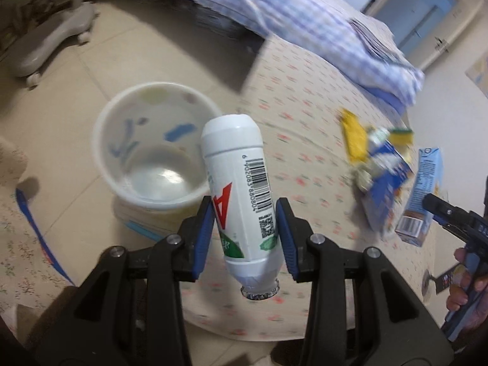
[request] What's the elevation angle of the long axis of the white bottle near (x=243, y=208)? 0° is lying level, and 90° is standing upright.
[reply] 14 deg
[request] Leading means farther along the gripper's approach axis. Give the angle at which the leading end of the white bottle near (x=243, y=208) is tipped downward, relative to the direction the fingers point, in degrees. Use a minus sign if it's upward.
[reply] -67
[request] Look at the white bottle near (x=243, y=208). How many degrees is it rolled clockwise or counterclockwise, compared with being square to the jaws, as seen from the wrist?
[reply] 12 deg CCW
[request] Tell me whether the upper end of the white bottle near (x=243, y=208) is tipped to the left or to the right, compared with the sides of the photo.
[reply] Left
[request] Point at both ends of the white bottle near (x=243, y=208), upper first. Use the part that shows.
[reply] (x=226, y=115) and (x=263, y=299)
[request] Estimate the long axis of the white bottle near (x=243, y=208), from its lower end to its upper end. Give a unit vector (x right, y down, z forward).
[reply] x=-0.19, y=-0.98, z=-0.02
